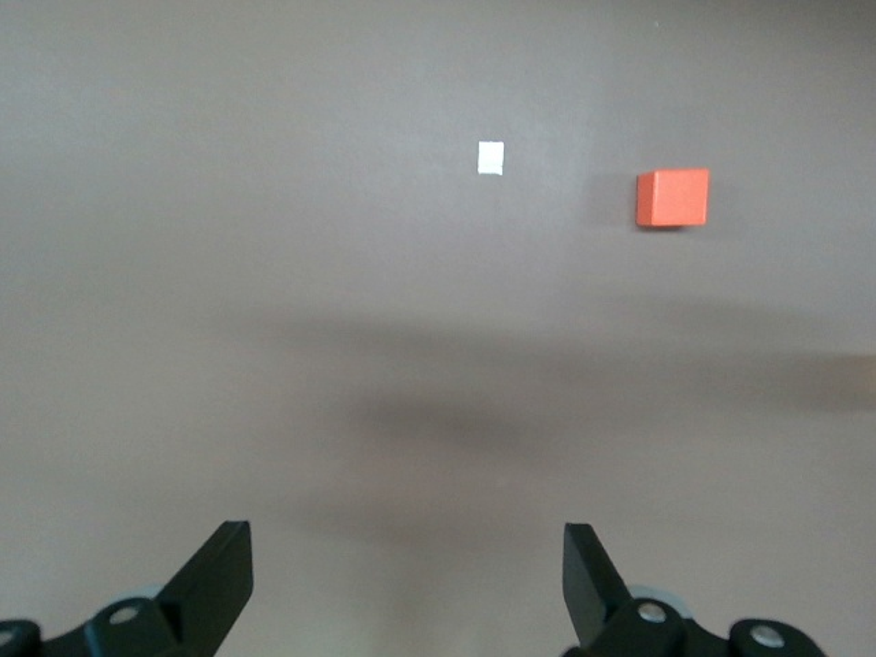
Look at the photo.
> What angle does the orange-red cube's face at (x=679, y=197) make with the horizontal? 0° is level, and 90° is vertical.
2°
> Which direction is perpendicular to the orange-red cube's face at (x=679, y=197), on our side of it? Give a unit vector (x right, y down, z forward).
(-0.09, 0.19, -0.98)
